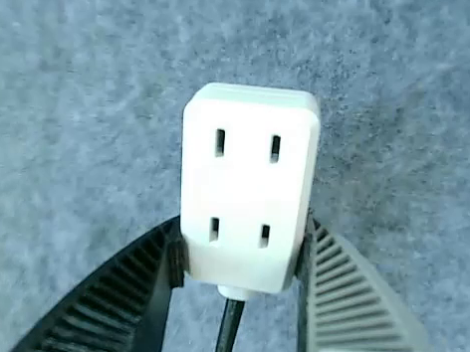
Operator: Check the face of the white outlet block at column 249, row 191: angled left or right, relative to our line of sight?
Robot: Left
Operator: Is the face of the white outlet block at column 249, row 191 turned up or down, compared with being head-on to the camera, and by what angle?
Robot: Down by 25°
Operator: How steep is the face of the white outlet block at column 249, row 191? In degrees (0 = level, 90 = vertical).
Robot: 4°
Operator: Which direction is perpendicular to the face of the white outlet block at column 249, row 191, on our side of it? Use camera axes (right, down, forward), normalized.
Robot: (-0.18, 0.39, -0.90)
